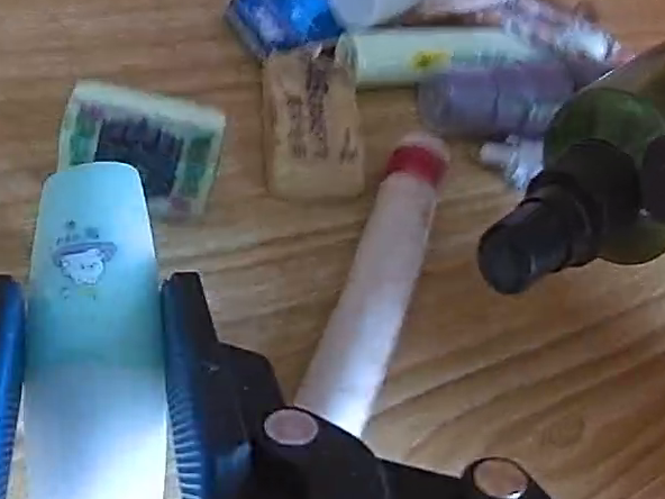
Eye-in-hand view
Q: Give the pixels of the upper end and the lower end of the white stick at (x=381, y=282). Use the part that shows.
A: (x=425, y=134) and (x=328, y=426)
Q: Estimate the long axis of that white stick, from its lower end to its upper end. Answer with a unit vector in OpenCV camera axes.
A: (0.30, -0.80, 0.52)
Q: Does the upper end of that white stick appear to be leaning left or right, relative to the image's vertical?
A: Right
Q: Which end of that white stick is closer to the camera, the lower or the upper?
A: The lower end
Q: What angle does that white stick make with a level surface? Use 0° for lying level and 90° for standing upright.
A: 4°
